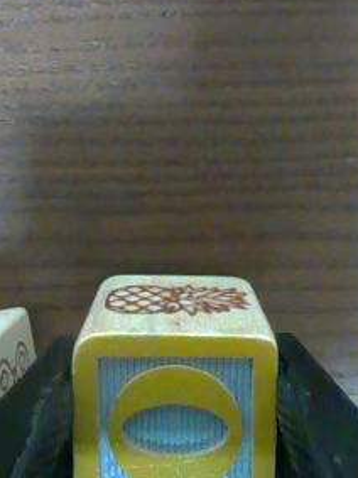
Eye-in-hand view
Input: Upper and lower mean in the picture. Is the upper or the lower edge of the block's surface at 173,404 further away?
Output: lower
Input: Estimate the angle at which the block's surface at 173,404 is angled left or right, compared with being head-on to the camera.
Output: 0 deg
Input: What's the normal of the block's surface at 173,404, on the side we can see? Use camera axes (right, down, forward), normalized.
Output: (0.01, 0.22, -0.98)
